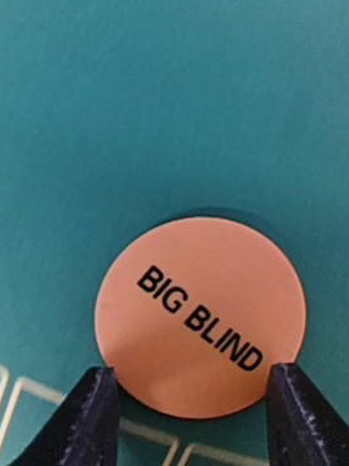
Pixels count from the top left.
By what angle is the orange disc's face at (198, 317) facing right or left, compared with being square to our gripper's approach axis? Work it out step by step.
Normal (right, down, forward): (0.00, 0.01, -1.00)
Fingers: (0.03, -0.56, 0.83)
Result: Right by 3°.
